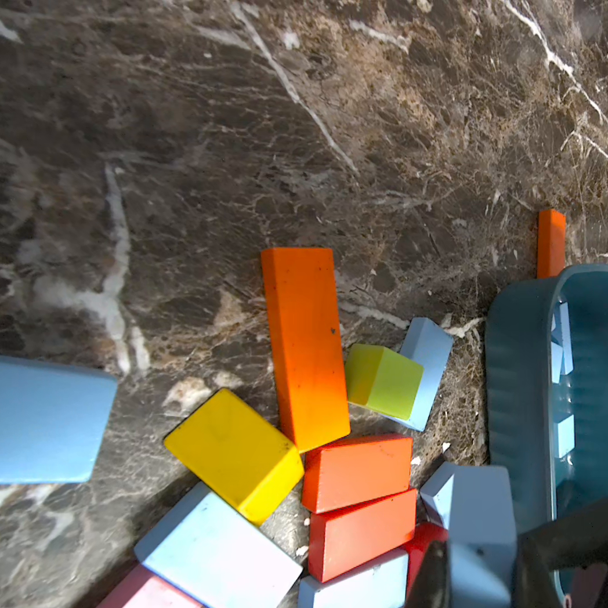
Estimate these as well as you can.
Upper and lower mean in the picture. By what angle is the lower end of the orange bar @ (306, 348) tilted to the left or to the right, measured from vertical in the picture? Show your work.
Ends: lower (319, 448); upper (293, 247)
Result: right by 7°
